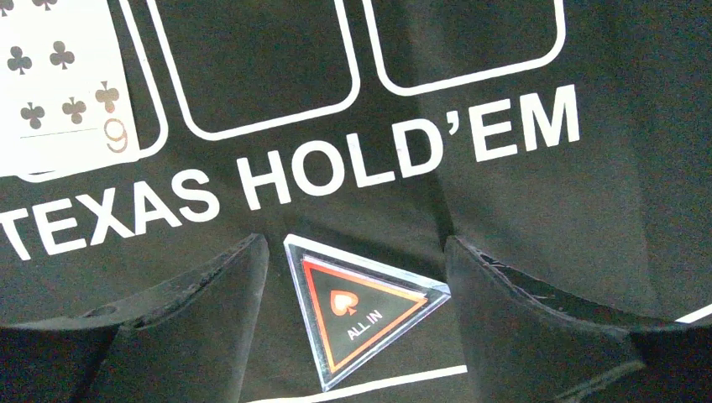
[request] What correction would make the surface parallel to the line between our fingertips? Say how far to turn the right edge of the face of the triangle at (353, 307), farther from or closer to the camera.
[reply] Turn it 1° farther from the camera.
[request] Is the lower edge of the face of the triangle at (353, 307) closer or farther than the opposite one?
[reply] Farther.
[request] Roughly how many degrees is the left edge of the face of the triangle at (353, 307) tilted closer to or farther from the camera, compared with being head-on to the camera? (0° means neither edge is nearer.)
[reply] 2° farther.
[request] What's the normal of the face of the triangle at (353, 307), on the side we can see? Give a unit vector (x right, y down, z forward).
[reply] x=-0.03, y=0.23, z=-0.97
